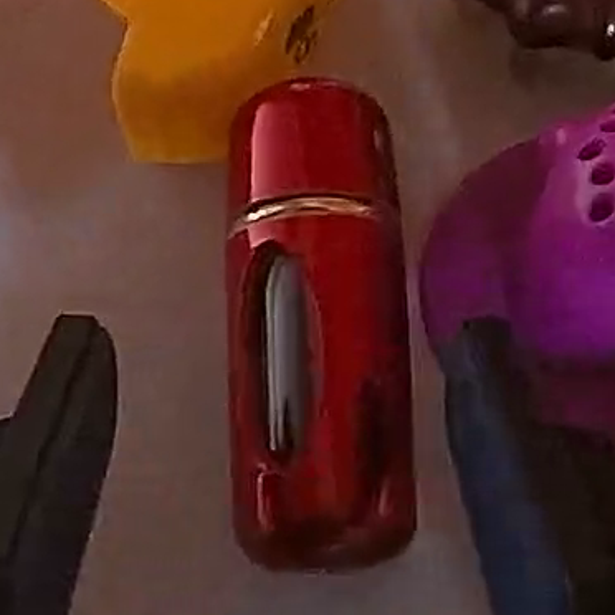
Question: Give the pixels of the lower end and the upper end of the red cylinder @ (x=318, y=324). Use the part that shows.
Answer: (x=327, y=570) and (x=308, y=76)

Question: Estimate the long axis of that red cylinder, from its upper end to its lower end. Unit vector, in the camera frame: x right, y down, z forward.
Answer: x=0.04, y=0.96, z=-0.27

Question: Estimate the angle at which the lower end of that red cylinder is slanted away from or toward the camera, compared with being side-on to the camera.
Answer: 16 deg toward the camera

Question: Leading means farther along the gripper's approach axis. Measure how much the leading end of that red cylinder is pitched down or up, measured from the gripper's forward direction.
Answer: 46 deg up

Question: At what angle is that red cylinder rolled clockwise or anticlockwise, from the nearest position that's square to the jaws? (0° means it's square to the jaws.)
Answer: 2 deg anticlockwise

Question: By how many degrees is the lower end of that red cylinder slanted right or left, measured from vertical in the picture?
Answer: 2 deg right

